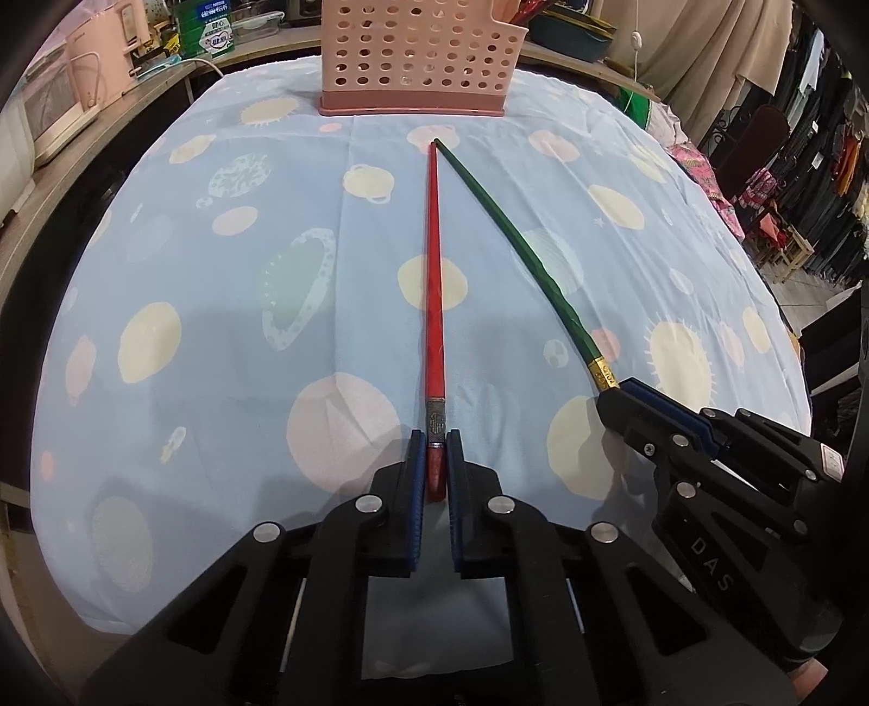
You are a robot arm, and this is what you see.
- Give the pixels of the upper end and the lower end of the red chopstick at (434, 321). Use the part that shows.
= (432, 142) and (436, 501)
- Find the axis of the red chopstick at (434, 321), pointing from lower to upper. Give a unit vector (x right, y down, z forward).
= x=-0.01, y=-0.89, z=0.45
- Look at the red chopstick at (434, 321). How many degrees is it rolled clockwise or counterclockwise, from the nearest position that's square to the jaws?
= counterclockwise by 1 degree
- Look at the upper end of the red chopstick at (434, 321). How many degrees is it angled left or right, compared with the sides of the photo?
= left by 1 degree
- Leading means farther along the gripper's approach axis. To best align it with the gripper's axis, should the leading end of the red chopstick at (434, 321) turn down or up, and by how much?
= turn it down by 48 degrees
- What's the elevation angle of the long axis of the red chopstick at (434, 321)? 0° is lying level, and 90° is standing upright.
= 1 degree
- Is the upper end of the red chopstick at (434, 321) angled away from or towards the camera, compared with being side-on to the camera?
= away
